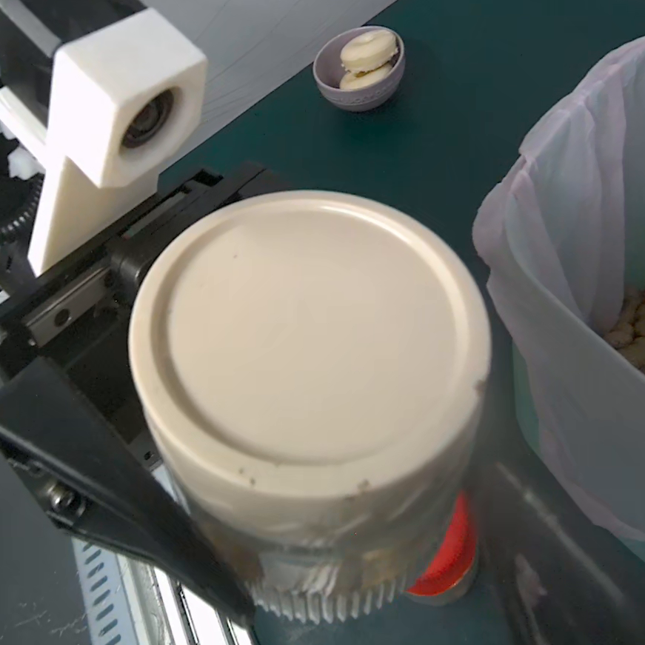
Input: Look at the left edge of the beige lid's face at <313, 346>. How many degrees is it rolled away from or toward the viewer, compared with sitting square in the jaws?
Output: 9 deg away.
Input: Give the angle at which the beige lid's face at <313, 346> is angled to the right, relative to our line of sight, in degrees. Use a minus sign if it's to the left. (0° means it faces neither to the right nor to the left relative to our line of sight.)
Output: -1
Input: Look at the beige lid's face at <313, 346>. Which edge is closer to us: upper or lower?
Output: Lower.
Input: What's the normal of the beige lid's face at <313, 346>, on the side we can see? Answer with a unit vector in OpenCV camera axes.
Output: [0.00, -0.44, -0.90]
